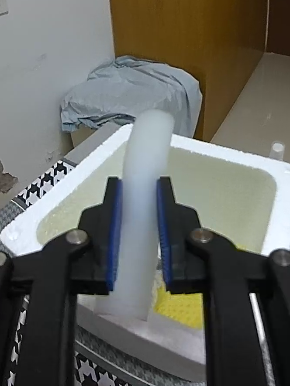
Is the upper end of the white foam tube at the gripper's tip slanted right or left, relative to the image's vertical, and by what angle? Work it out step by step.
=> Ends: upper <149, 108>; lower <130, 318>
Result: 5 degrees right
